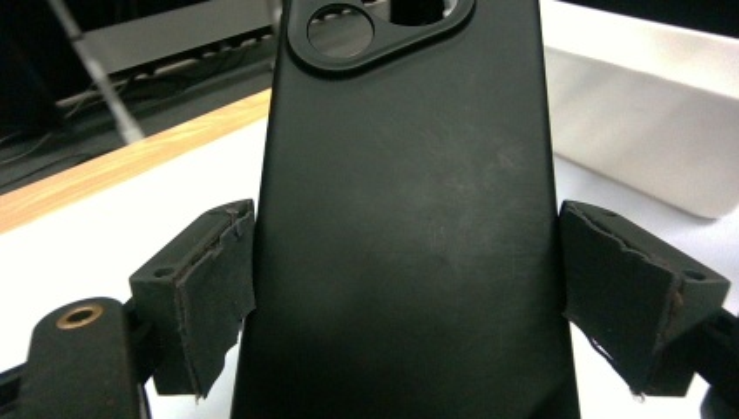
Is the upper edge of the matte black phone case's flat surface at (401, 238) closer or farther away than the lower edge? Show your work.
Normal (right, down, forward): x=-0.03, y=-0.24, z=-0.97
Result: Farther away.

